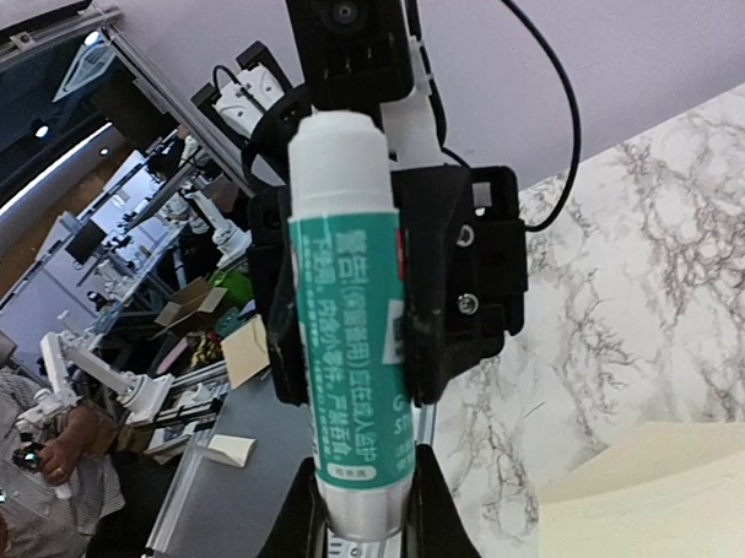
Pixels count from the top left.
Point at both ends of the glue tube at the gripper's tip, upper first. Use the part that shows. <338, 111> and <368, 542>
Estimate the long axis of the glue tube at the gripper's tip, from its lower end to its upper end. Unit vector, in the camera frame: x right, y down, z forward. [-0.07, -1.00, -0.03]
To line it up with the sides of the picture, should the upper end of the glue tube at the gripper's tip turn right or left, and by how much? turn it right by 4 deg
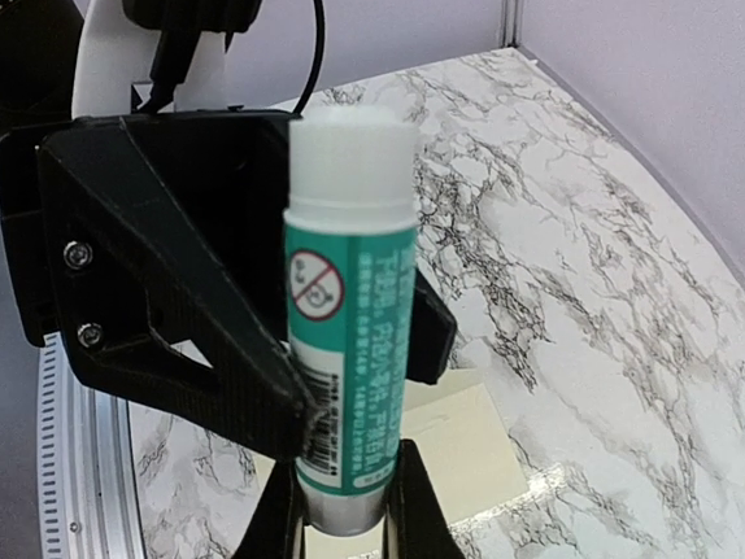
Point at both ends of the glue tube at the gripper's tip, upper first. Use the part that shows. <351, 106> and <353, 536>
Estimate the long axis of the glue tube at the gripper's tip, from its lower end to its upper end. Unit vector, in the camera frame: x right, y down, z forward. [0.01, -0.93, -0.37]
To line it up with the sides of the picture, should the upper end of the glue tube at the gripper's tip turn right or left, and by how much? 0 deg
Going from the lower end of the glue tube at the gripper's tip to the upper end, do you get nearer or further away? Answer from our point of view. nearer
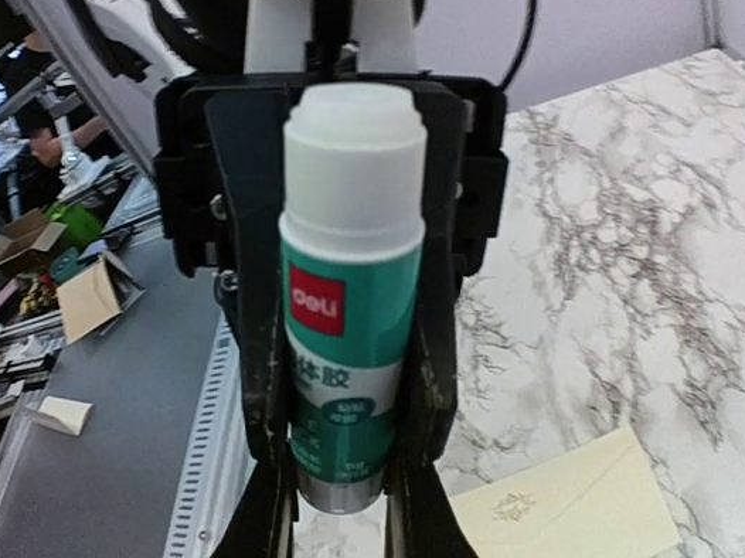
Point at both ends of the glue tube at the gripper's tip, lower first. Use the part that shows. <334, 513> and <358, 83>
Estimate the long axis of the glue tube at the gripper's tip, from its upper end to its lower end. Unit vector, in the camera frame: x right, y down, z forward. [-0.06, 0.86, 0.51]
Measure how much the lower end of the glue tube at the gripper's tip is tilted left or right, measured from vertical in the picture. left by 3 deg
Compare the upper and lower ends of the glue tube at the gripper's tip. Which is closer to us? the upper end
